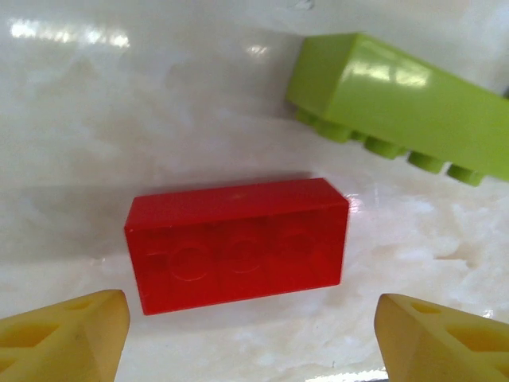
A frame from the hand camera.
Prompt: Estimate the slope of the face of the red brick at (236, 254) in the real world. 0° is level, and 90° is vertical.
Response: 2°.

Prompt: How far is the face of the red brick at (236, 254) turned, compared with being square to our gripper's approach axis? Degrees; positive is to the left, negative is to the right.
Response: -11

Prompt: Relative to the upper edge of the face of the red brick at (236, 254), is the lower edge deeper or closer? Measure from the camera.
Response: Deeper.

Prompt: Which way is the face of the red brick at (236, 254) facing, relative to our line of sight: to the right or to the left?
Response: Right.

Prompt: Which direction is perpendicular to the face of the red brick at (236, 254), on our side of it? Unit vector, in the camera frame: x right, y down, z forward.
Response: [0.20, 0.38, -0.91]

